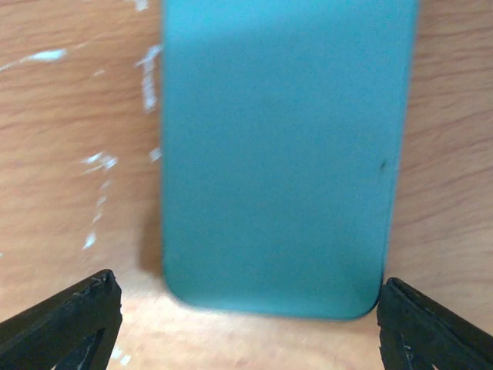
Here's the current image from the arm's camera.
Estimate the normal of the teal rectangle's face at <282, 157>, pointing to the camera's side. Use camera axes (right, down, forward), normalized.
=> x=-0.09, y=0.12, z=-0.99
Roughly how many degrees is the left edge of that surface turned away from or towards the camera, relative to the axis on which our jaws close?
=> Away by 4 degrees
